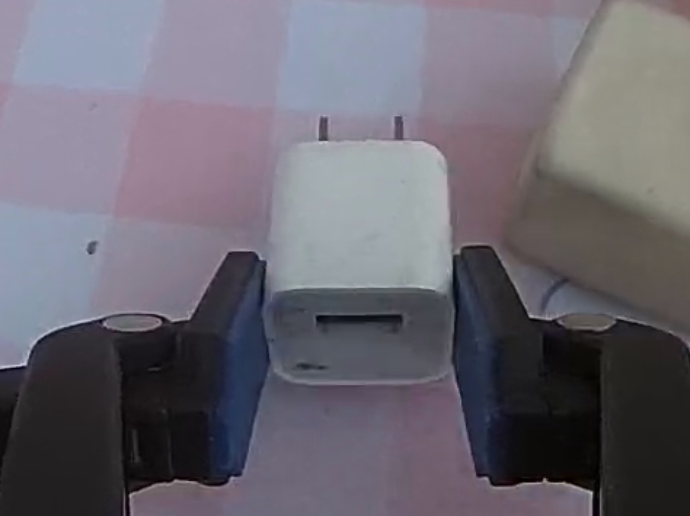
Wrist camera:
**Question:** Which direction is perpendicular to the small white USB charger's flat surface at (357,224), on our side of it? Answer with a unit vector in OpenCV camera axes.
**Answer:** [-0.05, -0.58, -0.81]

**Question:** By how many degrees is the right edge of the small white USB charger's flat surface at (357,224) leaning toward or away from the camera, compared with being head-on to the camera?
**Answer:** Toward by 3 degrees

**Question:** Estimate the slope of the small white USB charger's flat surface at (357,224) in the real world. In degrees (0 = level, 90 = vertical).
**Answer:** 12 degrees

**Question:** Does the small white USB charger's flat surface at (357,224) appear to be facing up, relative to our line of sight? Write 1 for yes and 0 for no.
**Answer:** 1

